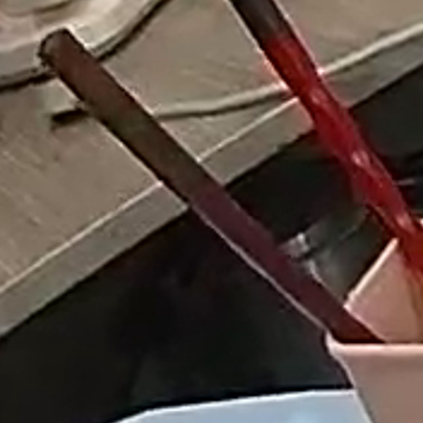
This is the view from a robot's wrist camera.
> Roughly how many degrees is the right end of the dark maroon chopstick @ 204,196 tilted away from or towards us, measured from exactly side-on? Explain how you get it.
Ends: right 368,352; left 47,36
Axis, left to right (right, down, forward): [0.71, 0.64, 0.31]
Result: away by 18 degrees
